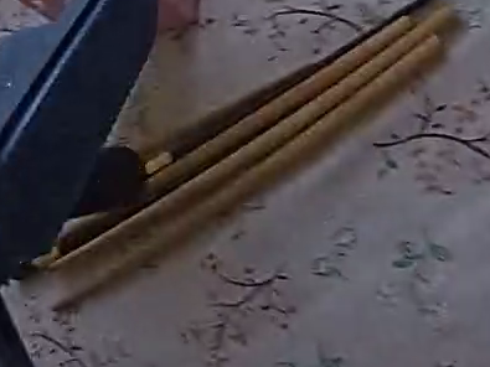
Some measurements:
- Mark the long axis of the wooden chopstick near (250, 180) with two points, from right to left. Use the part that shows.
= (444, 44) and (48, 299)
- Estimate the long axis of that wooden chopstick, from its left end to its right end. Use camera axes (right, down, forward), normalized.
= [0.75, -0.52, -0.41]
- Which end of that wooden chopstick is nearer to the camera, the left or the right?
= right
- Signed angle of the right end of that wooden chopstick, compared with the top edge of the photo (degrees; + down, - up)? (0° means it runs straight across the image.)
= -33
